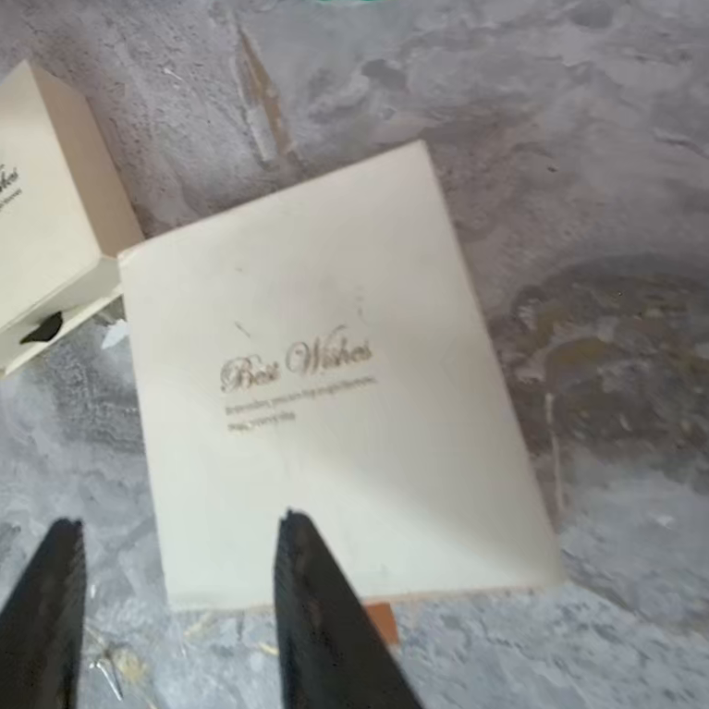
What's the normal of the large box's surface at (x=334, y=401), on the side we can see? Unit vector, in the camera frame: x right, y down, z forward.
[-0.23, -0.02, -0.97]

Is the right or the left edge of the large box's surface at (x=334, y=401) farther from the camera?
left

